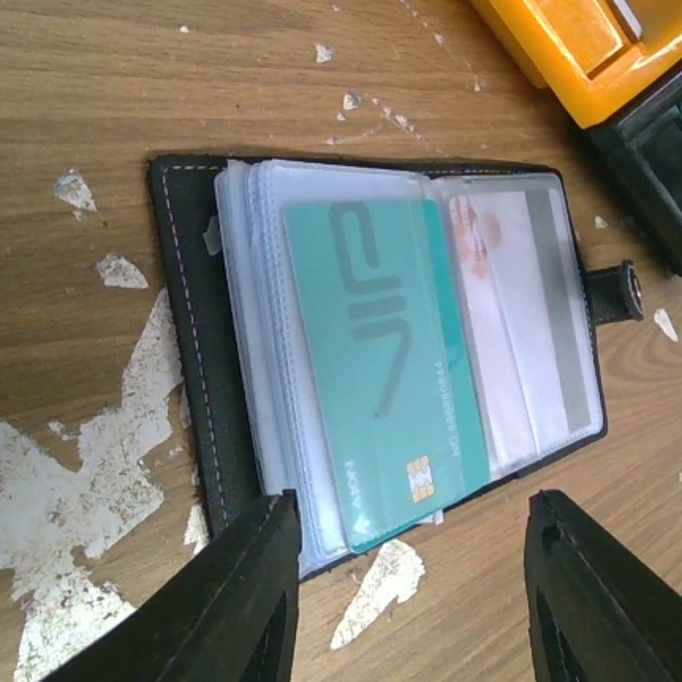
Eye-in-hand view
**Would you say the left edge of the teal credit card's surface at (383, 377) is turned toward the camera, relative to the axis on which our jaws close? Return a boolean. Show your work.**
Normal (right, down, forward): (0.58, -0.08, -0.81)
Line between the fingertips: (0.99, -0.01, -0.11)
Result: true

